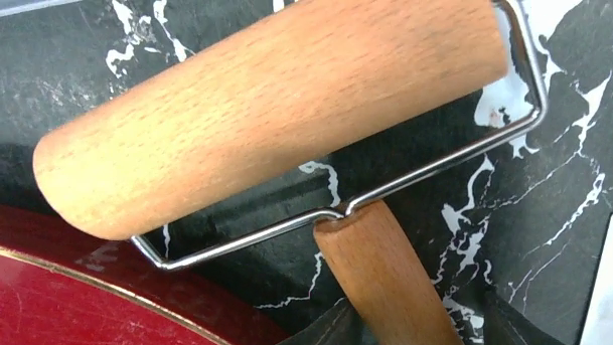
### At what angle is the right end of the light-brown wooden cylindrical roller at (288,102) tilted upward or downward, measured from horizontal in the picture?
22° upward

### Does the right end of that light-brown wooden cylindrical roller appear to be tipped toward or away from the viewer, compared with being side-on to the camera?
toward the viewer

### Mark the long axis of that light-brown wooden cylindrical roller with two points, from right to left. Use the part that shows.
(496,19) and (47,200)

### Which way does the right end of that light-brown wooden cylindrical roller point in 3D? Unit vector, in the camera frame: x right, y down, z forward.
[0.86, -0.33, -0.39]

